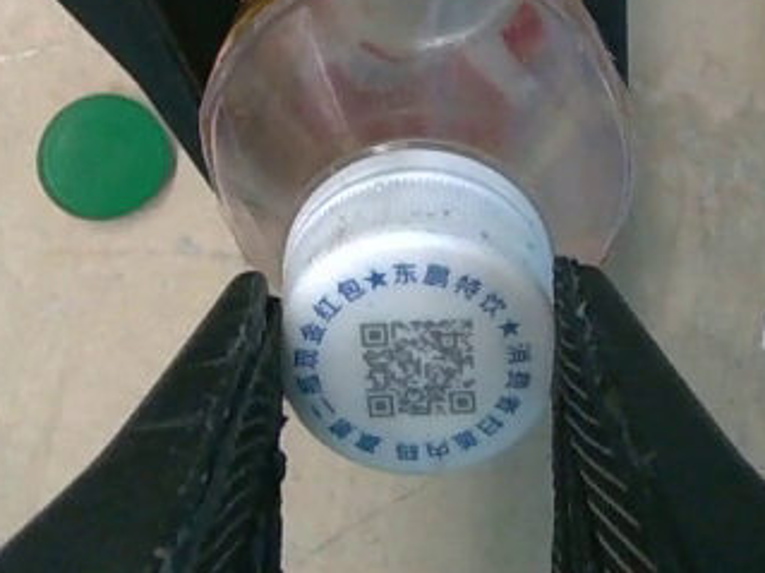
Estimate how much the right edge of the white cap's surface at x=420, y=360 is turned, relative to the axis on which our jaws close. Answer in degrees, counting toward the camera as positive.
-2

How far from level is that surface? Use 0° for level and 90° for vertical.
34°

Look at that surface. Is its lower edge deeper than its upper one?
Yes

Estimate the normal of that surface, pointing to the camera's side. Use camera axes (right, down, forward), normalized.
x=-0.01, y=0.55, z=-0.84

